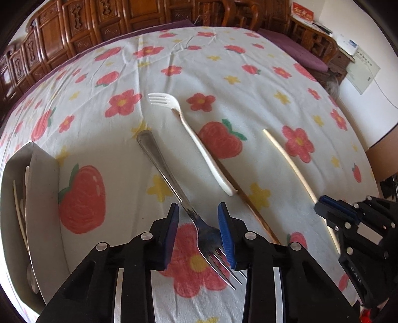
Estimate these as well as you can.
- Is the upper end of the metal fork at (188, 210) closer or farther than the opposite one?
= farther
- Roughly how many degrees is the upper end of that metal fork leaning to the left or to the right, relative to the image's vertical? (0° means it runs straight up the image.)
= 31° left
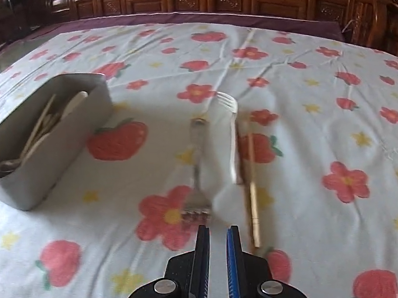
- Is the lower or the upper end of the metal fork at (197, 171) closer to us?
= lower
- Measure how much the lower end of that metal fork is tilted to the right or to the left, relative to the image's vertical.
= 2° left
